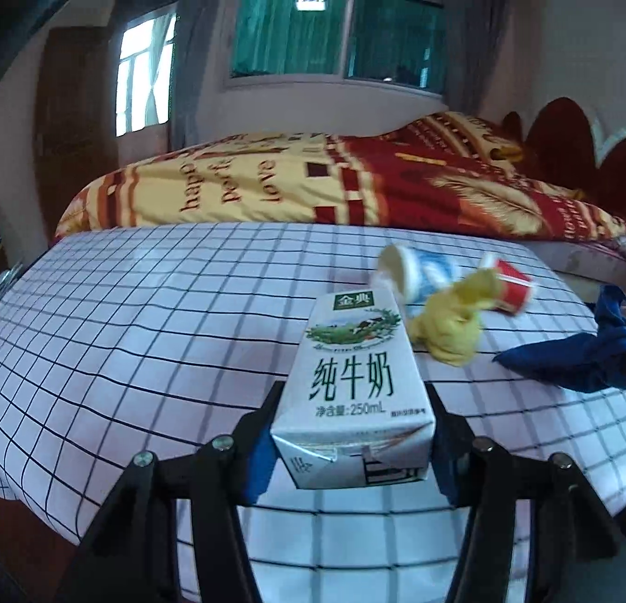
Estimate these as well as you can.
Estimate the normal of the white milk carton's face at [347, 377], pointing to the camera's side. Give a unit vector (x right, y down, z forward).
[-0.17, -0.92, -0.35]
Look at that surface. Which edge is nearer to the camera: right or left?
Right
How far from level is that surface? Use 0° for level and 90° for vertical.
19 degrees
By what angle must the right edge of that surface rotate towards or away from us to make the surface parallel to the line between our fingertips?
Turn it 7 degrees away from us
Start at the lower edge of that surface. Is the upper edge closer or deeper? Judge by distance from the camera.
Deeper
